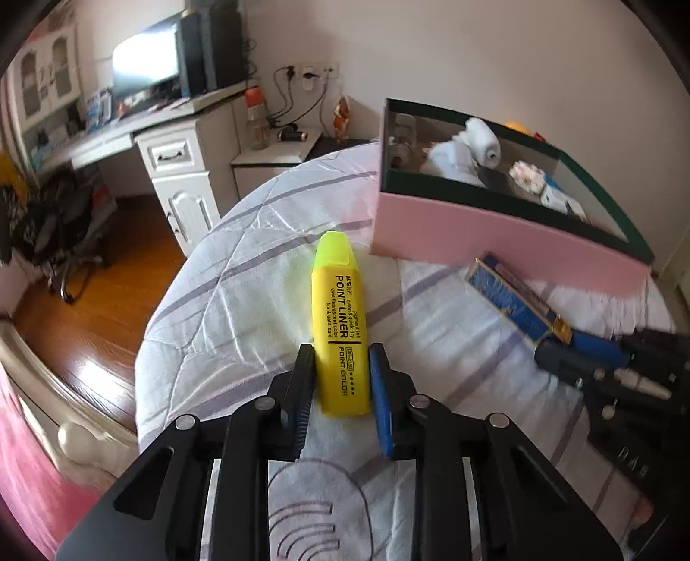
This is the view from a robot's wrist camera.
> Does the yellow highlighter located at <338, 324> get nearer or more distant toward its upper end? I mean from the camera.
More distant
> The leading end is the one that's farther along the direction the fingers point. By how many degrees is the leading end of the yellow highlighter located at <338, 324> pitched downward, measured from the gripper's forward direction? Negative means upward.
-44
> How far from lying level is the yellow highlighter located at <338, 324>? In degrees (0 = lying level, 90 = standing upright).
9°
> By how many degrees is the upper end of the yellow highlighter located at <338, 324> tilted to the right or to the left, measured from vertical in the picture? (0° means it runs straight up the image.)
4° to the left
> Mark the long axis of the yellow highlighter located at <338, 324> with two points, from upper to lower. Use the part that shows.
<332, 231> and <345, 416>
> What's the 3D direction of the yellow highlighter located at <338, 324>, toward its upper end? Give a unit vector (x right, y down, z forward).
x=-0.08, y=-0.85, z=0.52
